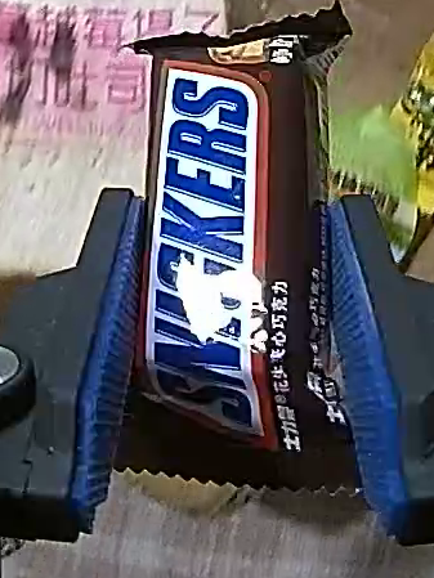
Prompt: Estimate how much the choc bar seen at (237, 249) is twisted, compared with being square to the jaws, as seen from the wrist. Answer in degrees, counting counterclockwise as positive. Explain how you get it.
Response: Ends: upper (243, 7); lower (231, 489)
Axis, lower to upper (right, down, forward): [0.03, -1.00, 0.05]
Fingers: [0.01, -0.57, 0.82]
Result: -2

